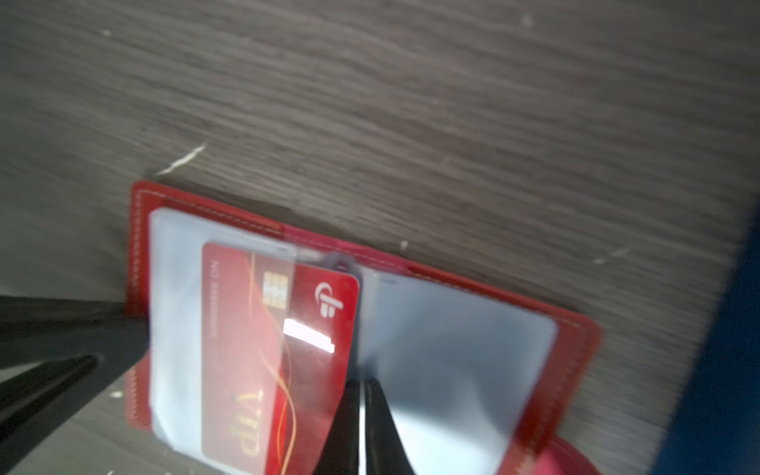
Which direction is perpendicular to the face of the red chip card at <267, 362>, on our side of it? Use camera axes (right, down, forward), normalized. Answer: [-0.13, 0.19, -0.97]
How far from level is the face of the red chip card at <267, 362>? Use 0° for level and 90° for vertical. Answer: 3 degrees
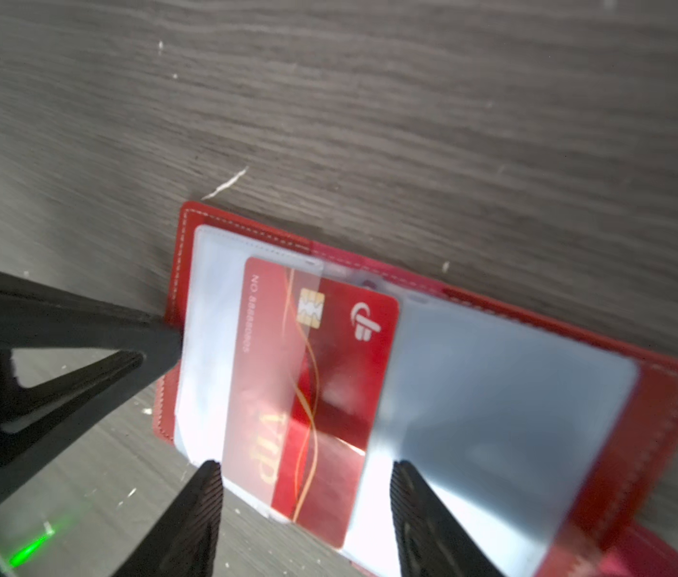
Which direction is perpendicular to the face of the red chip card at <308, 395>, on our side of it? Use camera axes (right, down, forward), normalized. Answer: [-0.32, 0.16, -0.93]
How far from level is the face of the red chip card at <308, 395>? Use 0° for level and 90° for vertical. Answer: 3 degrees
